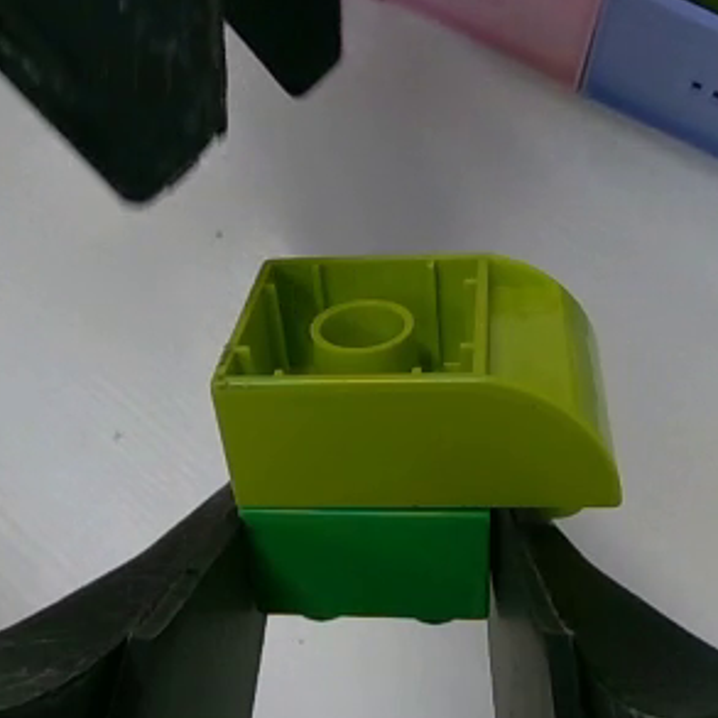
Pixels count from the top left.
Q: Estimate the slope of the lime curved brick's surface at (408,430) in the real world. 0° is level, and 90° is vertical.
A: 45 degrees.
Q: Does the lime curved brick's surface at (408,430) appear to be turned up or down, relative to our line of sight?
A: Down.
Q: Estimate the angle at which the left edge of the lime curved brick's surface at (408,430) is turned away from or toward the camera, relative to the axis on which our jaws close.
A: 4 degrees away.
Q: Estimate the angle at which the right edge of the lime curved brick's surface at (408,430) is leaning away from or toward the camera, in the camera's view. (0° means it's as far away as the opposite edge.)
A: 6 degrees toward.
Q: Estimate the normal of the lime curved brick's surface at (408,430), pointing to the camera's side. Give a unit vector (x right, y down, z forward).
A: [-0.12, 0.61, -0.78]
